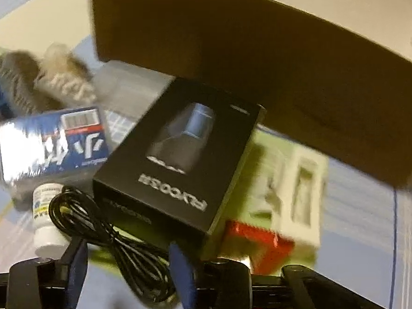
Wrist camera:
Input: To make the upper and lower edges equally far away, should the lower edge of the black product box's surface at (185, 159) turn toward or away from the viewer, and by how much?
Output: Turn it 40° away from the viewer.
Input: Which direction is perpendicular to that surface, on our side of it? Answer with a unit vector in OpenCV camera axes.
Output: (0.16, -0.65, -0.74)
